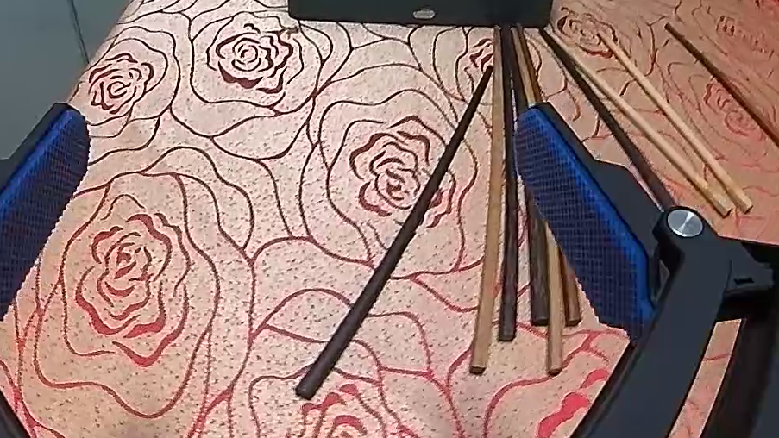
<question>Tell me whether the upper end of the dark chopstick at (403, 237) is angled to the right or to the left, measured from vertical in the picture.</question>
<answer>right</answer>
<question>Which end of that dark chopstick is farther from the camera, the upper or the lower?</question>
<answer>upper</answer>
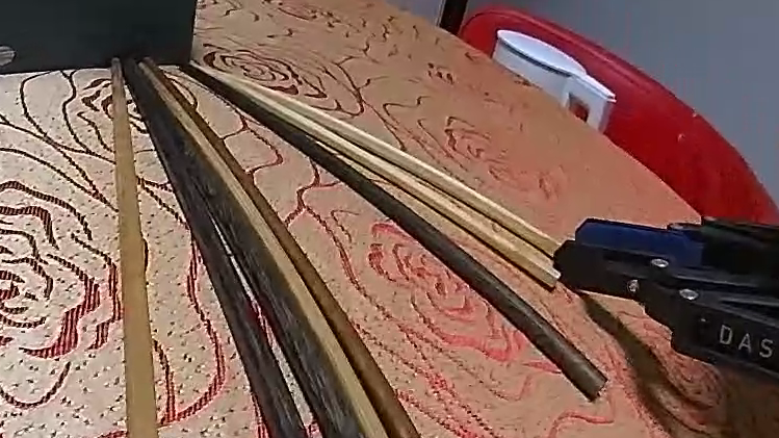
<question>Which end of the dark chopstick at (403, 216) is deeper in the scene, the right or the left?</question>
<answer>left</answer>
